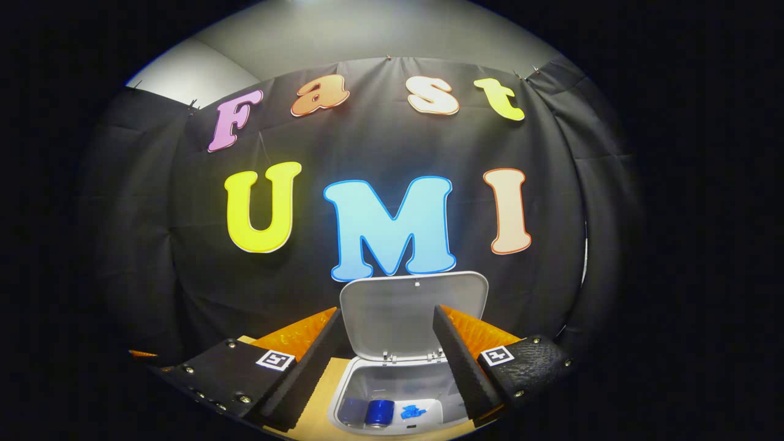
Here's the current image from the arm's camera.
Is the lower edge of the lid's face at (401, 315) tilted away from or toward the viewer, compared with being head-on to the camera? away from the viewer
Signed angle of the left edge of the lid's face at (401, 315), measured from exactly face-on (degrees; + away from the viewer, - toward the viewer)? -4
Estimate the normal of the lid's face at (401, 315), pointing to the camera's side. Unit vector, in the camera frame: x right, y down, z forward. (0.01, 0.15, -0.99)
